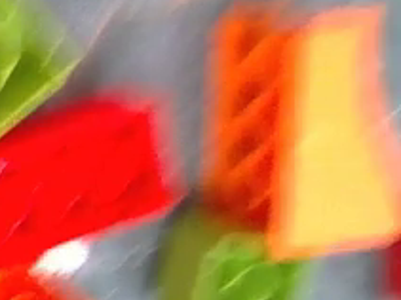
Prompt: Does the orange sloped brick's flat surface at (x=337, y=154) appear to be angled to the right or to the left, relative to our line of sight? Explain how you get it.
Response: Normal (right, down, forward): x=0.57, y=0.27, z=-0.77
Result: Right

